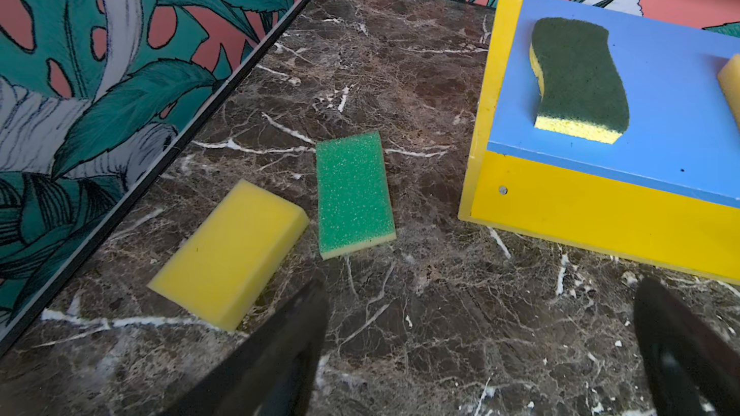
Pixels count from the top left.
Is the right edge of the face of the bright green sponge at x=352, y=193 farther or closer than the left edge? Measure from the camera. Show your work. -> Normal (right, down, forward): [-0.11, -0.39, -0.91]
Result: closer
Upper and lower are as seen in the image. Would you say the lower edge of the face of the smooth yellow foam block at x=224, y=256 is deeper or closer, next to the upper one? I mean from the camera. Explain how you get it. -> Normal (right, down, forward): [-0.12, -0.41, -0.91]
Result: closer
